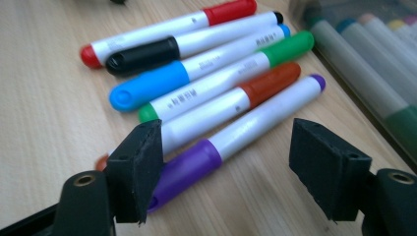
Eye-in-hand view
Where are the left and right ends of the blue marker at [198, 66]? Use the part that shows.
[111, 104] and [288, 27]
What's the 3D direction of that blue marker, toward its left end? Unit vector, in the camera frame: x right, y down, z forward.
(-0.84, 0.45, -0.31)
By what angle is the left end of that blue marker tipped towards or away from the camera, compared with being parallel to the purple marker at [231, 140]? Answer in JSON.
{"direction": "away", "degrees": 3}
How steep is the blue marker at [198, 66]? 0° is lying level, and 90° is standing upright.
0 deg
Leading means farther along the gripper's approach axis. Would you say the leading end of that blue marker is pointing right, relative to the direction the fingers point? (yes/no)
yes
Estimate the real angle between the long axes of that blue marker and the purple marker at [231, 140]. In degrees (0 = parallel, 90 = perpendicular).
4 deg
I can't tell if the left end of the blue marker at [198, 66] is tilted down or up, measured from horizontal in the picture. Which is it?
down
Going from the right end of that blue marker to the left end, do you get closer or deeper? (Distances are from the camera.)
closer
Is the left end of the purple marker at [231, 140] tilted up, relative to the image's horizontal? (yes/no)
no
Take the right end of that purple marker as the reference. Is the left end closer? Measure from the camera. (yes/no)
yes
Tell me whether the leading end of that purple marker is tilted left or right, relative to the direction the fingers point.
right
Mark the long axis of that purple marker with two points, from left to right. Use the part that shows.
[142, 201] and [322, 76]
